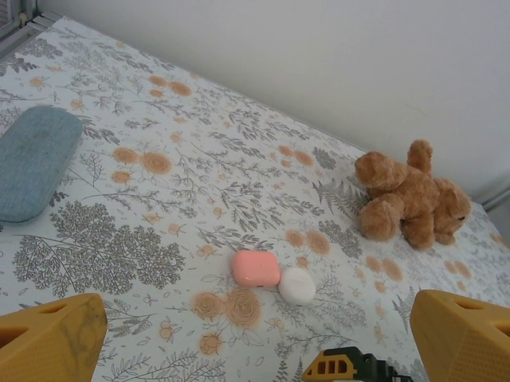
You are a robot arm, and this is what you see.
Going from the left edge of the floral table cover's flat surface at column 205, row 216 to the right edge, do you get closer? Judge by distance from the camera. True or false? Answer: False.
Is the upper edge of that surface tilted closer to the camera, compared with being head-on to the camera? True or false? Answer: False.
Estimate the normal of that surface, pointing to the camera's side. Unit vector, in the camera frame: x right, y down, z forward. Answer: [0.45, -0.62, -0.65]
